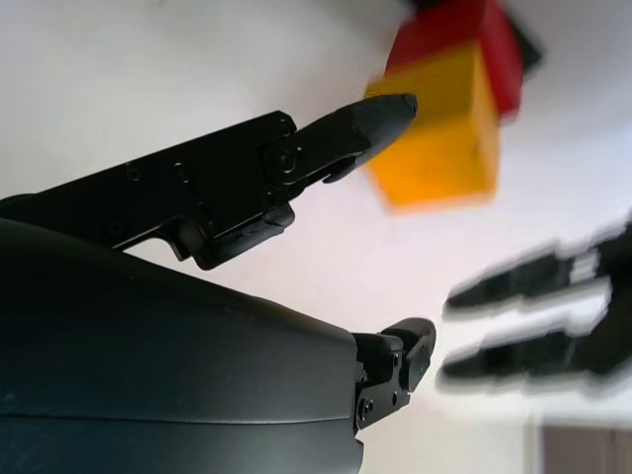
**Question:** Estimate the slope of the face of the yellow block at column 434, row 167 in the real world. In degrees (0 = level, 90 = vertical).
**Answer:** 0°.

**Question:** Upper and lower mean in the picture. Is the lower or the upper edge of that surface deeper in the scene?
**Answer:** Lower.

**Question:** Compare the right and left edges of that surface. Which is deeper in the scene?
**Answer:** Left.

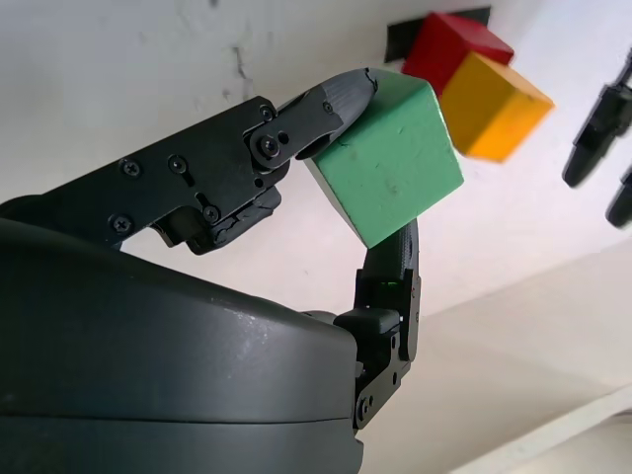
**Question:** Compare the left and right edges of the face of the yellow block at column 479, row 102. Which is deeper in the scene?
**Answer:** Left.

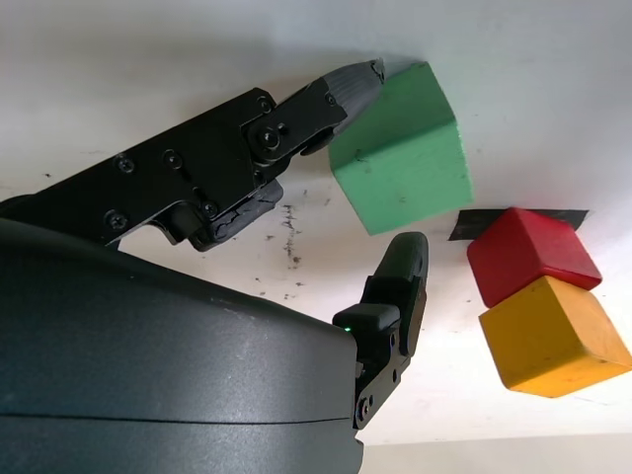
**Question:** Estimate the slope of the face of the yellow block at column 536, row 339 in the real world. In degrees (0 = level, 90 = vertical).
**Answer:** 88°.

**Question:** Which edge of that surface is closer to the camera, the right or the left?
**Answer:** Right.

